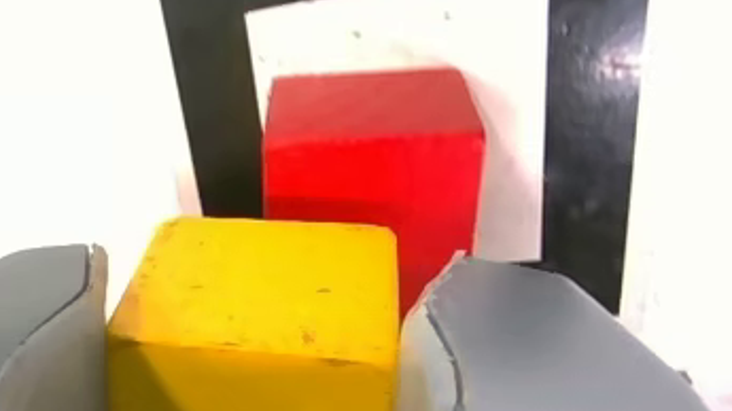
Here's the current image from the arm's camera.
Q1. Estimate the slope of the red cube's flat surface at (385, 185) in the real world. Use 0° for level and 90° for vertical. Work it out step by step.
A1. Normal (right, down, forward): x=0.03, y=0.36, z=-0.93
Up: x=0.04, y=0.42, z=-0.90
Result: 4 degrees.

